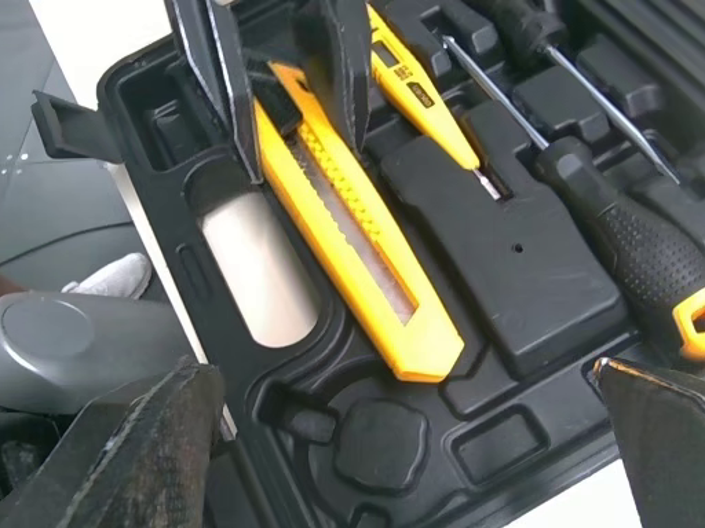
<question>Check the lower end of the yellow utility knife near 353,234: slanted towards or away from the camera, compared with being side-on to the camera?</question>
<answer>towards the camera</answer>
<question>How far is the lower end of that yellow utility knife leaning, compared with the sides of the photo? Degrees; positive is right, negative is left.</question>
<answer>31</answer>
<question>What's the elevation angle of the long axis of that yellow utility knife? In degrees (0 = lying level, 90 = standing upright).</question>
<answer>1°</answer>
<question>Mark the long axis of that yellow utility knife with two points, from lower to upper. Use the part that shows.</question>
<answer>439,380 and 257,73</answer>
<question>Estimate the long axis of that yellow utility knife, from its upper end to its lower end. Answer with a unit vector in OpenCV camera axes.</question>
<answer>(0.44, 0.77, -0.47)</answer>
